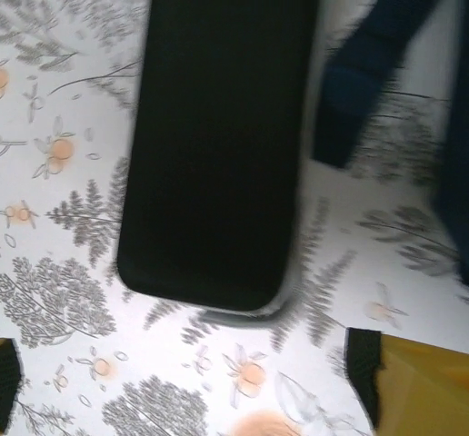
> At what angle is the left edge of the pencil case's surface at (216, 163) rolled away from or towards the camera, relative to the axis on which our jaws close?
Away from the camera by 14 deg
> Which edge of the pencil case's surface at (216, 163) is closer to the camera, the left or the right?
The right edge
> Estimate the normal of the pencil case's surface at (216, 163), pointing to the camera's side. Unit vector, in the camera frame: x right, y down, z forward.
x=-0.09, y=0.03, z=-1.00
